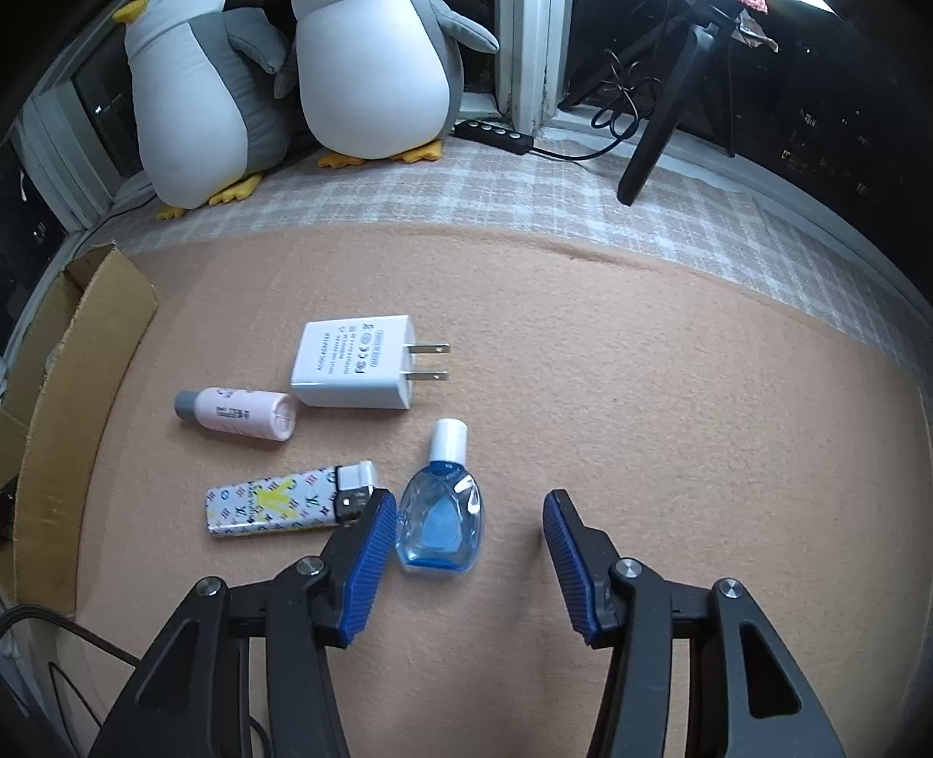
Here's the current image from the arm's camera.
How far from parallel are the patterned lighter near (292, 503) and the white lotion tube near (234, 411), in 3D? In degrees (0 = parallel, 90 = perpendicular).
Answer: 20°
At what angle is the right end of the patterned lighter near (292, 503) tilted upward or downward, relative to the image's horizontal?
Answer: 10° upward
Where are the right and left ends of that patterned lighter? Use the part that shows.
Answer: (379, 485) and (205, 516)
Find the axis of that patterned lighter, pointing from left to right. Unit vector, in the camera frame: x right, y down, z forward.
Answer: [0.97, -0.22, 0.09]
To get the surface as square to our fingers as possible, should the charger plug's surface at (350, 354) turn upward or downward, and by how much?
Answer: turn it 36° downward
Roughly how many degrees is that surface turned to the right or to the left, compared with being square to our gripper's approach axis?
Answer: 4° to the left
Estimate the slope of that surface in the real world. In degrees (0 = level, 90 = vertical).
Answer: 2°
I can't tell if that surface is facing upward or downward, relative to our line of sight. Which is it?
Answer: upward
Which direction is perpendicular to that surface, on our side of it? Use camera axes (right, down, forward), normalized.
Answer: [-0.06, -0.43, -0.90]
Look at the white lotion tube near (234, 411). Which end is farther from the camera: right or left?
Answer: the left end
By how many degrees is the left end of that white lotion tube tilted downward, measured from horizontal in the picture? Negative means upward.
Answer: -7
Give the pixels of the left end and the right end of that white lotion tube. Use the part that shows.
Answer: (174, 403) and (295, 419)
